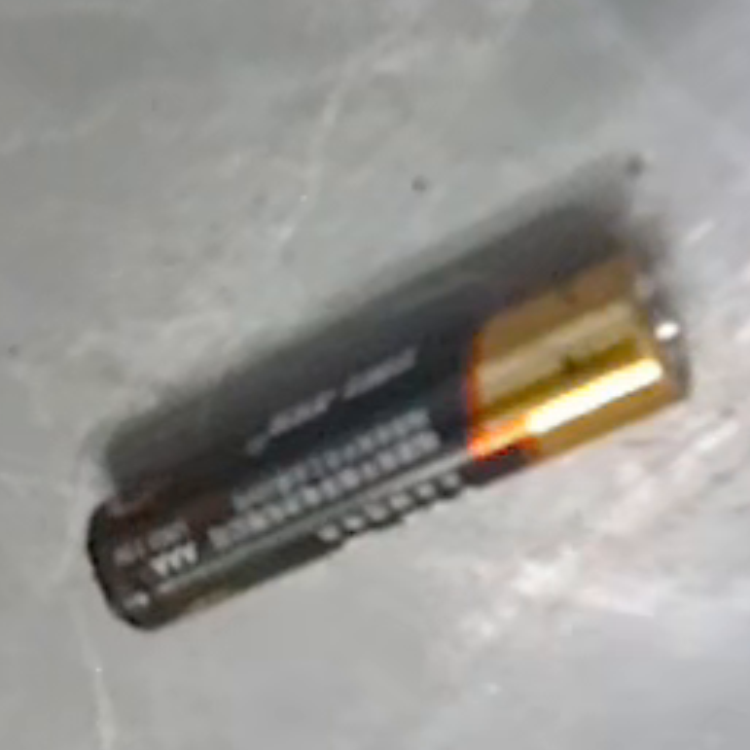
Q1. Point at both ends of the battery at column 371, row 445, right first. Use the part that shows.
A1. column 665, row 299 and column 97, row 580

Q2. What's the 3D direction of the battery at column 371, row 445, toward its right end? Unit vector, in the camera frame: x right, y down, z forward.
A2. x=0.86, y=-0.42, z=-0.29

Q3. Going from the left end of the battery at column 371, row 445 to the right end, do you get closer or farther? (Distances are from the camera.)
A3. Closer.

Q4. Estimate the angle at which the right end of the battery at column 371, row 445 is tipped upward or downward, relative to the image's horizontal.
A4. Up by 26 degrees.

